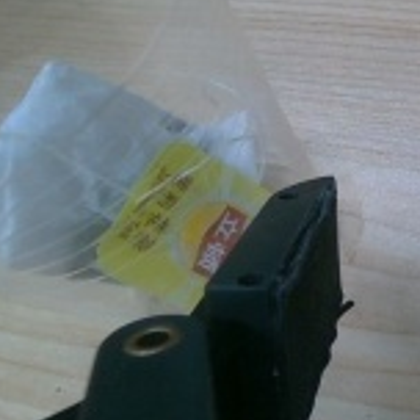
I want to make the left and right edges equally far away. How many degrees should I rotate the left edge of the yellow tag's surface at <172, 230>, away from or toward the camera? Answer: Turn it 13° away from the camera
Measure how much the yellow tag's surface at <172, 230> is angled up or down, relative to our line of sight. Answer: 5° down
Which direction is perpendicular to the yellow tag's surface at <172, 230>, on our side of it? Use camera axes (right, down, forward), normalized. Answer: [0.27, 0.06, -0.96]
